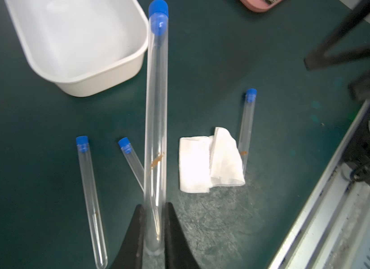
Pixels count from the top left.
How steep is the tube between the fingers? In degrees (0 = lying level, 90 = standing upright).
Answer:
8°
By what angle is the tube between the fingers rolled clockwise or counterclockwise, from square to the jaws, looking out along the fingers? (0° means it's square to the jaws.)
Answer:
clockwise by 2°
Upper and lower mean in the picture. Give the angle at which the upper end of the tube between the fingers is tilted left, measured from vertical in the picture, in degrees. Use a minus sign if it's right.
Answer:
-1
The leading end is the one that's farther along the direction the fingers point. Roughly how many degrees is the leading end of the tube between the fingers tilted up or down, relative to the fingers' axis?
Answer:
up by 55°
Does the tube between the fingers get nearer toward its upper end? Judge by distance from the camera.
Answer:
no
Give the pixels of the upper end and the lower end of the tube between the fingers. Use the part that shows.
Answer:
(x=159, y=0) and (x=153, y=255)
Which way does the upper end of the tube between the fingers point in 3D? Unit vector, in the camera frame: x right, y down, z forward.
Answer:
[0.00, -0.99, 0.11]
